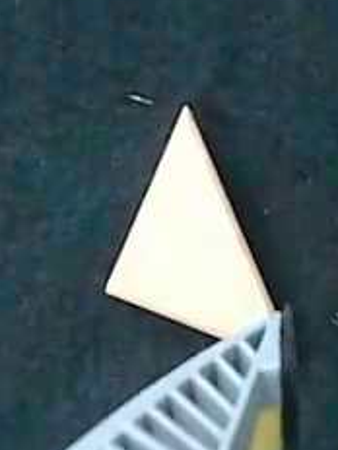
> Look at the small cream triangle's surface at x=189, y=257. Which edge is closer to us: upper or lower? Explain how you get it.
Normal (right, down, forward): x=-0.18, y=-0.18, z=-0.97
Result: lower
